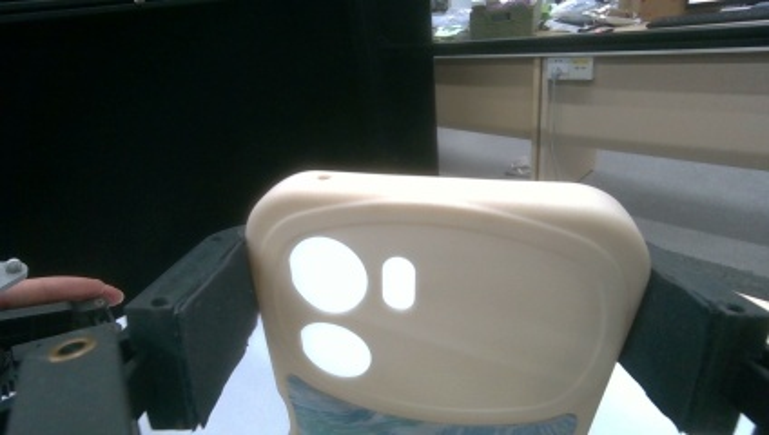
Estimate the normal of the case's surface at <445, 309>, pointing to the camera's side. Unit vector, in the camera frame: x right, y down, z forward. [-0.15, 0.34, -0.93]
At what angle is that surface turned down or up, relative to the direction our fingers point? 2 deg down
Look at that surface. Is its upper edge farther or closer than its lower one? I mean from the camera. Closer
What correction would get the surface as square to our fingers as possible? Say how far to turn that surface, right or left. Turn it 9 deg right
